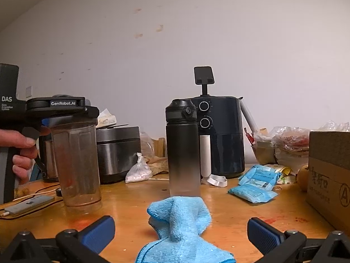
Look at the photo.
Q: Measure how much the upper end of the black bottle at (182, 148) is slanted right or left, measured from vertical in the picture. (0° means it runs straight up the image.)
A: 4 deg left.
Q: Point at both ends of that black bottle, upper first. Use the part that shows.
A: (179, 99) and (185, 197)
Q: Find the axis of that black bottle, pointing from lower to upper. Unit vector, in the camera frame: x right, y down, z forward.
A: (-0.07, -1.00, -0.06)
